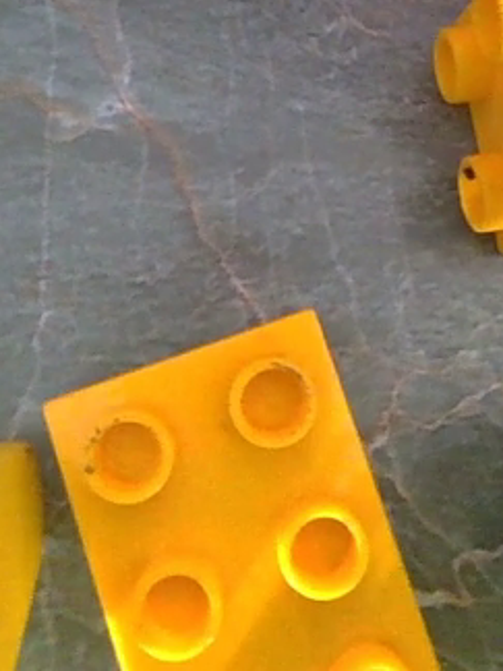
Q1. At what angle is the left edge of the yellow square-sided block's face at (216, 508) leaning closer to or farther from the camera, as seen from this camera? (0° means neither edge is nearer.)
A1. 3° farther.

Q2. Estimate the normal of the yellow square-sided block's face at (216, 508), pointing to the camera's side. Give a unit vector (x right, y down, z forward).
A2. (0.00, 0.02, -1.00)

